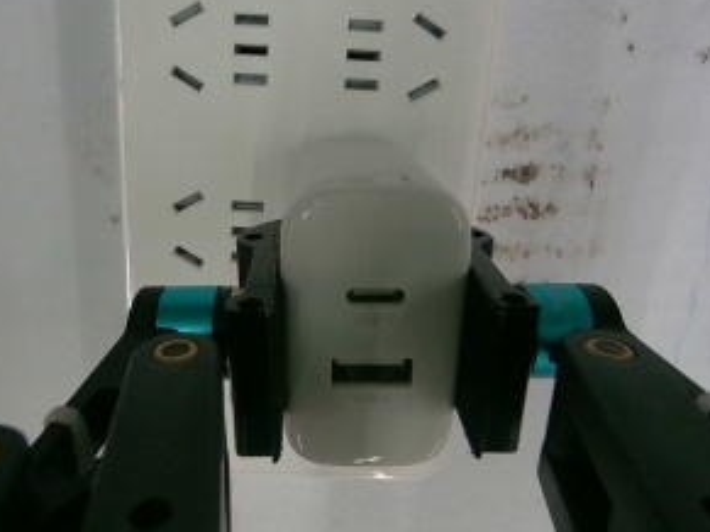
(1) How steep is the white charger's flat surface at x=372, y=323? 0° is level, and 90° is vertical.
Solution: 3°
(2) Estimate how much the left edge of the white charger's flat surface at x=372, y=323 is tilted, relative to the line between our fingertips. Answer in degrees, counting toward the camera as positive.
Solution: 0
